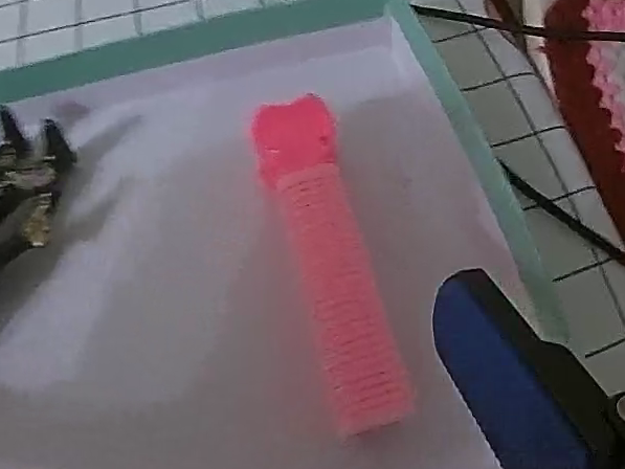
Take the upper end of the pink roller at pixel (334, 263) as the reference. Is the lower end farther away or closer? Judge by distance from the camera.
closer
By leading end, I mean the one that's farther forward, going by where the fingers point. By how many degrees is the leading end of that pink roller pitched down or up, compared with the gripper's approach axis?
up by 33°
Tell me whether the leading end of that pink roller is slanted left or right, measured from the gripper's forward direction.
left
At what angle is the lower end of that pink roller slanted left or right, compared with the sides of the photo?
right by 16°
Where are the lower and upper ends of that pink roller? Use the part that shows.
(378, 427) and (284, 99)
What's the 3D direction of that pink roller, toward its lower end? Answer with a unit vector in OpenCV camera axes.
x=0.25, y=0.87, z=-0.43
